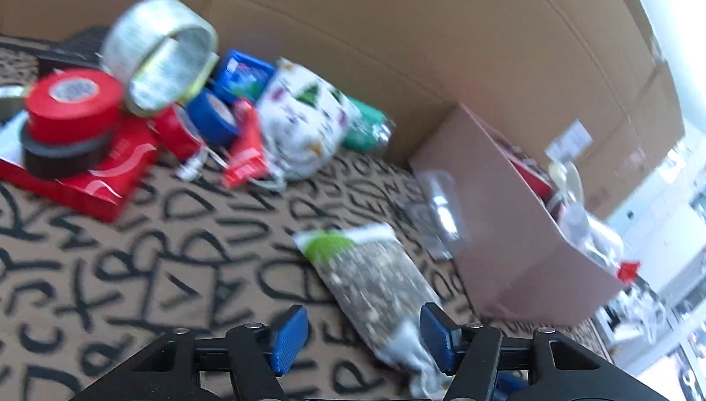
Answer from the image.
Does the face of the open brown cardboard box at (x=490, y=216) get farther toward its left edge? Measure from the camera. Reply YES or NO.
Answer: YES
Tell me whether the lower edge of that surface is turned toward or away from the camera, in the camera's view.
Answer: toward the camera
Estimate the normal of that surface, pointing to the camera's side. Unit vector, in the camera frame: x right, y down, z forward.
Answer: [-0.84, -0.31, -0.44]
